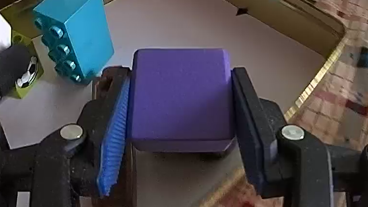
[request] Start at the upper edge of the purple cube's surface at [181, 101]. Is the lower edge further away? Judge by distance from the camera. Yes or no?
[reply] No.
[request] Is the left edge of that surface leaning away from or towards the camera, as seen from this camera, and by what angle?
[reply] 1° away from the camera.
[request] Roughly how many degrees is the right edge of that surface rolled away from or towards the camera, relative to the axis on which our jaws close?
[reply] 2° towards the camera.
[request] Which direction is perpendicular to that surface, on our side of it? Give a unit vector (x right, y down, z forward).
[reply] x=-0.02, y=-0.32, z=-0.95
